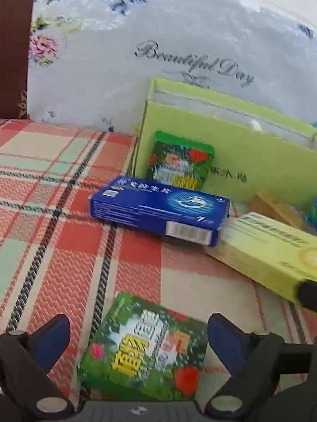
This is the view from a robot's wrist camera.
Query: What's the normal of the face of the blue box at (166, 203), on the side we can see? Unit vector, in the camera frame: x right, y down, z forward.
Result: (0.09, -0.82, -0.56)
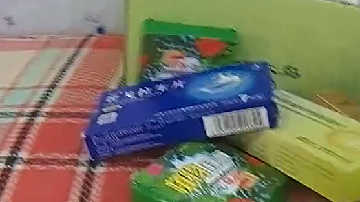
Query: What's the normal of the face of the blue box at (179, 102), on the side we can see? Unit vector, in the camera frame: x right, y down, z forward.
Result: (-0.25, -0.85, -0.46)
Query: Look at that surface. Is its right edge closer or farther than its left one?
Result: closer
